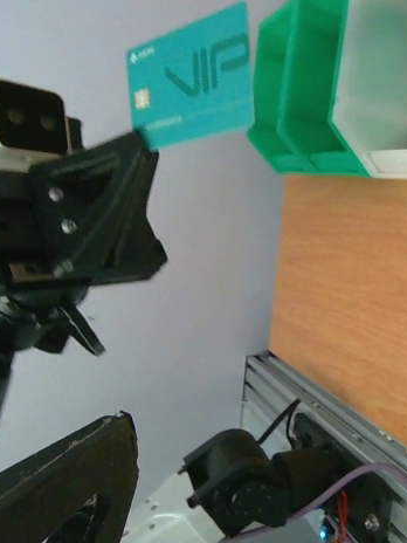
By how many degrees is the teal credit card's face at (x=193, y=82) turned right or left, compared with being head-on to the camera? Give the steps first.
Normal (right, down, forward): (-0.73, 0.07, -0.68)
Result: 49 degrees left
